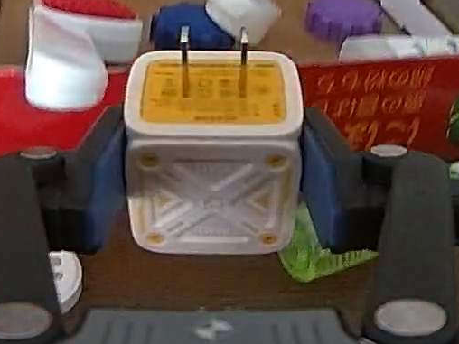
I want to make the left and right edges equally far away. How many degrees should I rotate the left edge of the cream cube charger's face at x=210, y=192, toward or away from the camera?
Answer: turn it away from the camera by 1 deg
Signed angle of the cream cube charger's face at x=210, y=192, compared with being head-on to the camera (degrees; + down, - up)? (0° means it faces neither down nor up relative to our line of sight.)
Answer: 40
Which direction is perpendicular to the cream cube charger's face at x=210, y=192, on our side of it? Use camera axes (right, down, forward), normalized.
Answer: (0.04, 0.62, -0.78)
